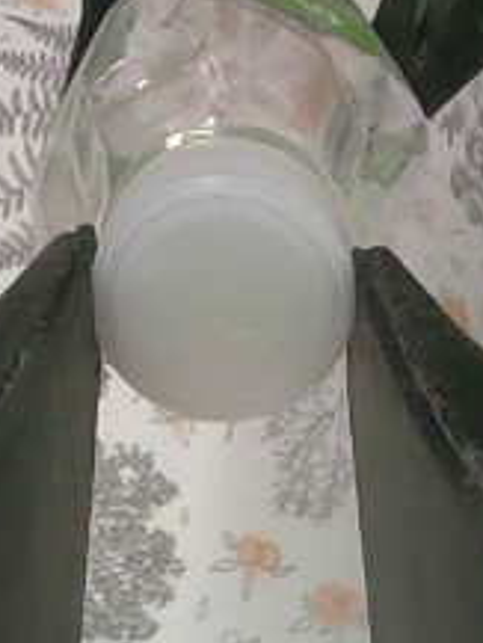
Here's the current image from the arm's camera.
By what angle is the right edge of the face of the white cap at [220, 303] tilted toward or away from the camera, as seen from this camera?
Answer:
1° away from the camera
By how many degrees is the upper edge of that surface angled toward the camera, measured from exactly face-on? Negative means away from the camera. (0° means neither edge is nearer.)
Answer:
22
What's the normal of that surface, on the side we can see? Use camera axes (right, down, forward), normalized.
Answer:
[0.03, 0.39, -0.92]
